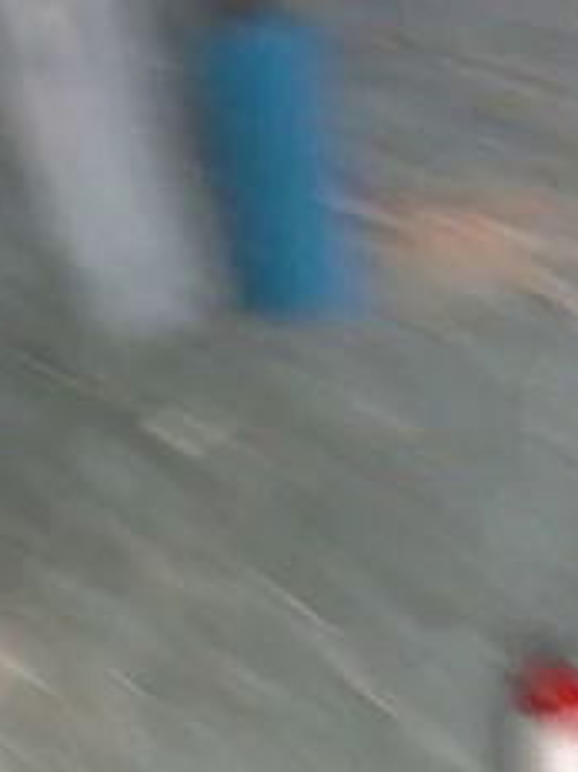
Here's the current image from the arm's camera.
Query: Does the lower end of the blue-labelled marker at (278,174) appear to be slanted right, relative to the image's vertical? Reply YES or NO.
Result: YES
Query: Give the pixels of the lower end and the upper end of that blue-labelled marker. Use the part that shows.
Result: (306,326) and (247,13)
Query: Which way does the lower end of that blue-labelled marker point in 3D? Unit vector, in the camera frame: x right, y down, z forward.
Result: [0.22, 0.95, 0.22]
